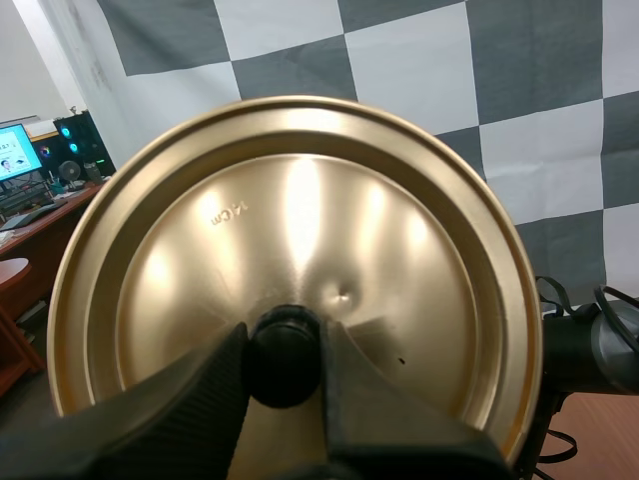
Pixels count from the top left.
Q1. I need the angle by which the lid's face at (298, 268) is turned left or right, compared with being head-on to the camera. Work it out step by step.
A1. Normal (right, down, forward): x=-0.01, y=-0.04, z=-1.00
Result: Left by 4°.

